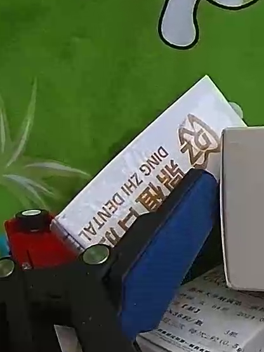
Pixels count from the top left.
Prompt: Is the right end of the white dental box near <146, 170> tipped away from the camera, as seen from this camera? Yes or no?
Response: Yes.

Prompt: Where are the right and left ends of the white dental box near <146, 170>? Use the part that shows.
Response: <229, 96> and <69, 246>

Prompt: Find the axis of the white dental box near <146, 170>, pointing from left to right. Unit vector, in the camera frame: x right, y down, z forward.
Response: x=0.69, y=-0.61, z=0.38

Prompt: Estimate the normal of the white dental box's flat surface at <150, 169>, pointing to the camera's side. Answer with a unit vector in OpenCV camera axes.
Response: x=0.33, y=-0.21, z=-0.92

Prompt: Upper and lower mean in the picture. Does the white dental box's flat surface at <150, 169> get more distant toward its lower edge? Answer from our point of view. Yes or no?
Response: No.

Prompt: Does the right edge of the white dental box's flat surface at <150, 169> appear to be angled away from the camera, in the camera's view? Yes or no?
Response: Yes.

